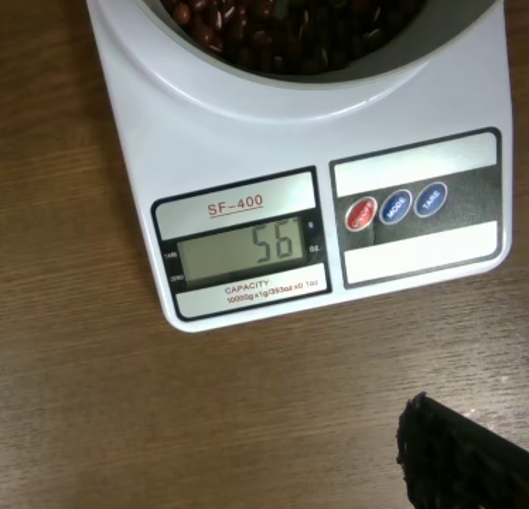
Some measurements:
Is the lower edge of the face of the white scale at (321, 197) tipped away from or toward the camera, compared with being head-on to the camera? Away from the camera
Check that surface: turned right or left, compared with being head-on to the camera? Right
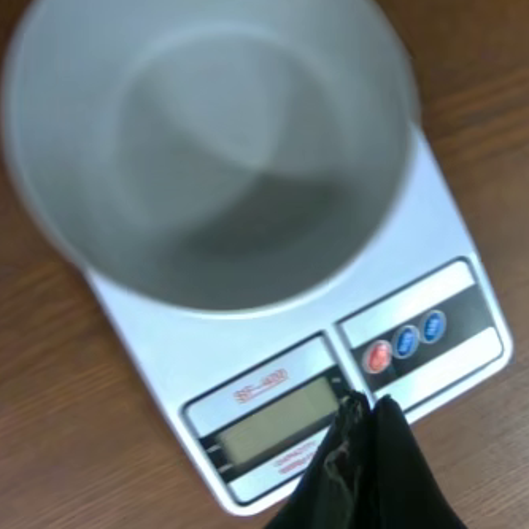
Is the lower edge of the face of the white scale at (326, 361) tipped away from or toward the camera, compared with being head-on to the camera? Away from the camera
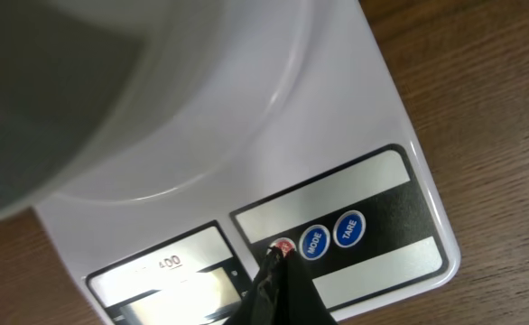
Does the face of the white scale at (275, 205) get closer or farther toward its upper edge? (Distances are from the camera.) Closer
